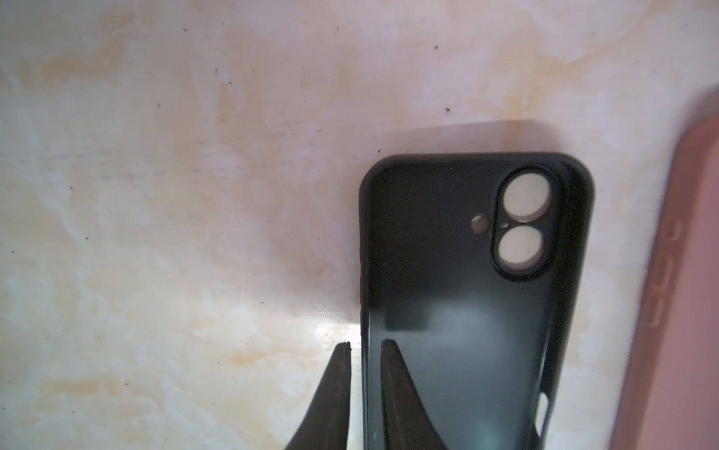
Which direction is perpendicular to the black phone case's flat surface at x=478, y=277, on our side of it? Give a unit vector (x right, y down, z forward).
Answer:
[-0.09, 0.26, -0.96]
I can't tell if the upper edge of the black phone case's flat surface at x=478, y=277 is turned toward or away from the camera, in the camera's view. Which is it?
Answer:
toward
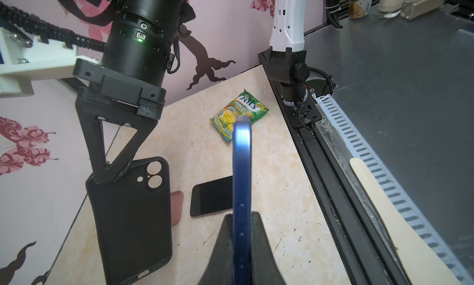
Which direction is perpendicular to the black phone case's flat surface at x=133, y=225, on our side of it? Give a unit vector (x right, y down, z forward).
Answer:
[0.55, 0.24, -0.80]
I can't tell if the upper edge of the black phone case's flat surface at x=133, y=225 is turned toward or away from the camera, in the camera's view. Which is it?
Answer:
toward
